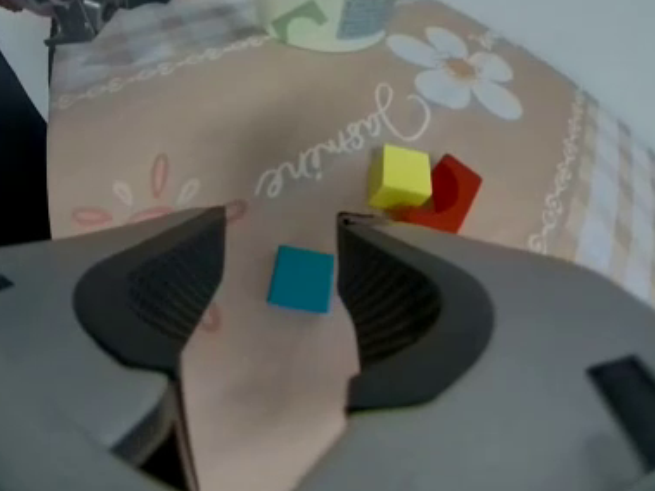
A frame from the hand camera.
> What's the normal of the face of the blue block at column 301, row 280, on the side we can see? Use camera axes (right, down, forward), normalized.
[0.16, -0.30, -0.94]
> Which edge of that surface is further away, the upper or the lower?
Upper
